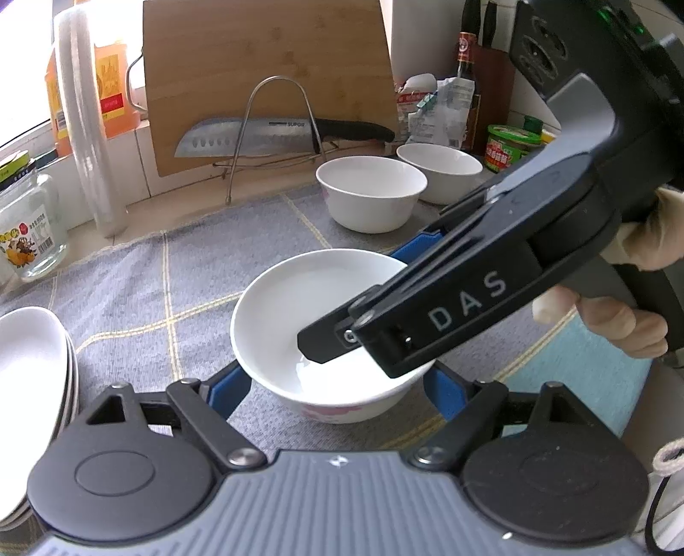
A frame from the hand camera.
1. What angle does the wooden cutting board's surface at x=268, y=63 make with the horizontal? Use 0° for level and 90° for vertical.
70 degrees
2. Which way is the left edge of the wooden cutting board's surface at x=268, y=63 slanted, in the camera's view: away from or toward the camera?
Toward the camera
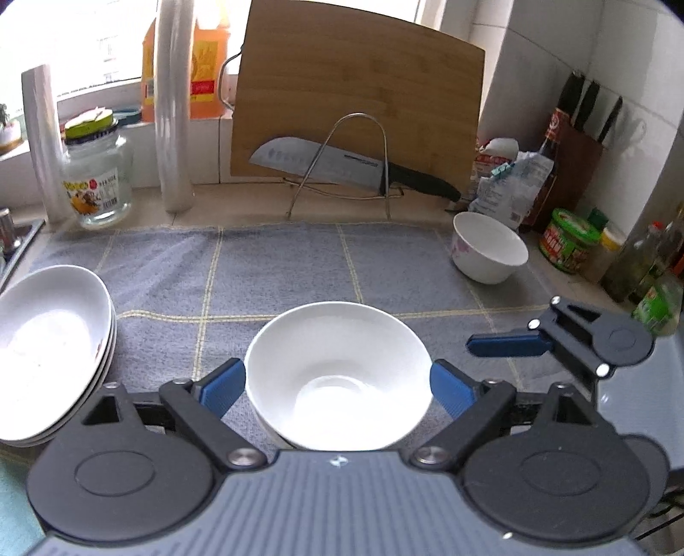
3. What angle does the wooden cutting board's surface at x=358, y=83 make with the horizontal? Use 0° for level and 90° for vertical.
71 degrees
